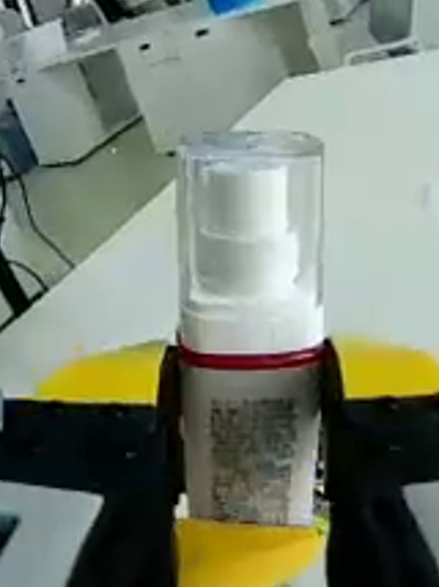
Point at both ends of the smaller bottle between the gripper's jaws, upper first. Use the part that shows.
253,133 and 245,526
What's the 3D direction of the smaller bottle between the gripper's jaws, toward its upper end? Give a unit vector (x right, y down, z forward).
x=0.01, y=-0.96, z=-0.29
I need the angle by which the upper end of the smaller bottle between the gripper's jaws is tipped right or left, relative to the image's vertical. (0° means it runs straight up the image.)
1° right
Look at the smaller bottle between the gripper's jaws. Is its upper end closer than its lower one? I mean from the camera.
yes
